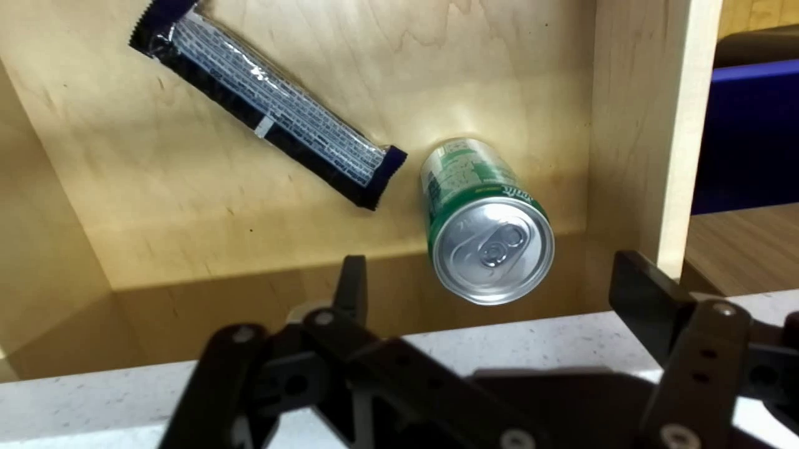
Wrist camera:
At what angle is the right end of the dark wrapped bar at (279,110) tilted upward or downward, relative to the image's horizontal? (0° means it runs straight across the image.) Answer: Down by 37 degrees
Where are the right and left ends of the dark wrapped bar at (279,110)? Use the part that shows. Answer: (387,192) and (145,10)
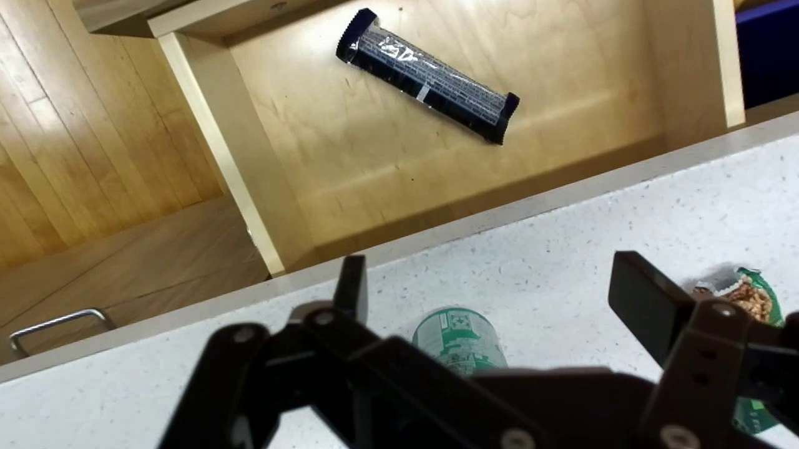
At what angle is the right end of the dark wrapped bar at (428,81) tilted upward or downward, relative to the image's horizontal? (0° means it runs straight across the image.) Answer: Down by 29 degrees
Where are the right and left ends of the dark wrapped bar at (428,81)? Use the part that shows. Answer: (512,128) and (342,33)
